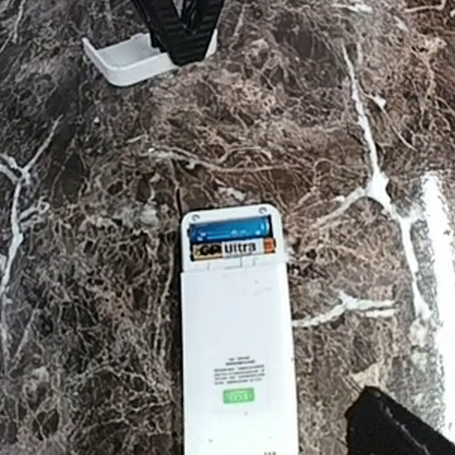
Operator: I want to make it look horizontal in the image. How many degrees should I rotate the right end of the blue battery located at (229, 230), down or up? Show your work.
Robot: Ends: right (270, 226); left (188, 234)
Result: Turn it 6° down
